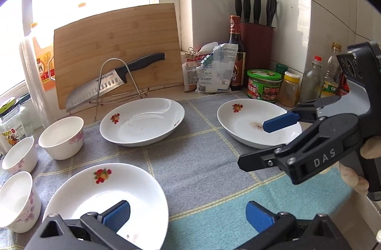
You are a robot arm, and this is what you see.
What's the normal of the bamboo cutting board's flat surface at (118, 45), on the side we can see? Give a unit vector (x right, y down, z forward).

[0.25, 0.15, -0.96]

